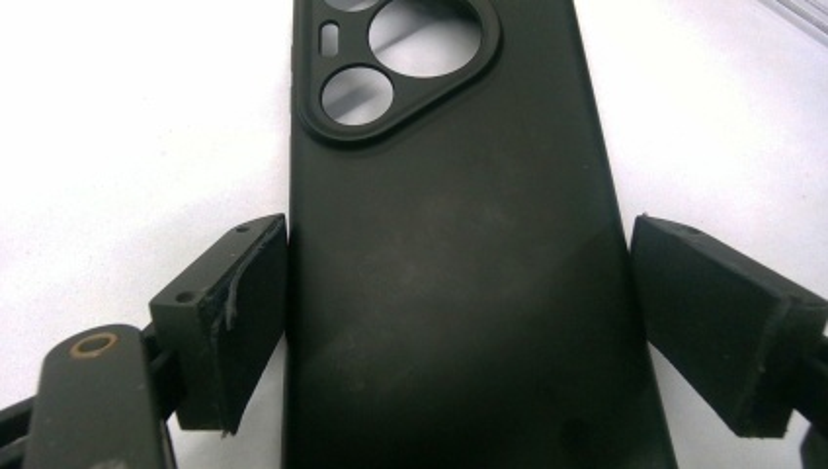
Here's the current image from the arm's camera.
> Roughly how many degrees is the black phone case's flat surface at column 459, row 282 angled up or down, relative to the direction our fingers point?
36 degrees up
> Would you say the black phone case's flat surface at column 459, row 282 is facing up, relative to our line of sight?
Yes
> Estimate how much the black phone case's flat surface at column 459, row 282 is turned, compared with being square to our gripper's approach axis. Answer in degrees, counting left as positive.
3
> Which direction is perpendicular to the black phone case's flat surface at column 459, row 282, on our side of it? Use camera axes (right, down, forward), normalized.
(-0.04, -0.30, -0.95)
